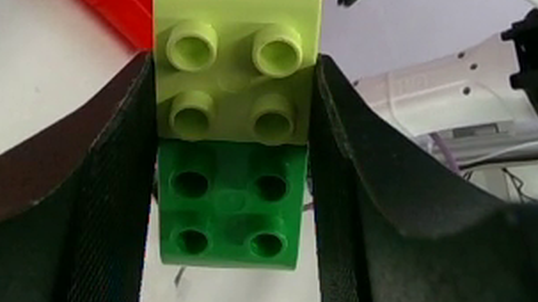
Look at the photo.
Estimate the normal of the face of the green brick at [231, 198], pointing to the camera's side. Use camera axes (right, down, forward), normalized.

(-0.01, 0.56, -0.83)

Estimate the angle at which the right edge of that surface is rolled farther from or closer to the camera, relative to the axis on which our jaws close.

0 degrees

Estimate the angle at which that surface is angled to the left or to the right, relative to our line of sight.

4 degrees left

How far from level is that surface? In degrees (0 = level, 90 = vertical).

78 degrees

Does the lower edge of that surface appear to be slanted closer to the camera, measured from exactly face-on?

Nope

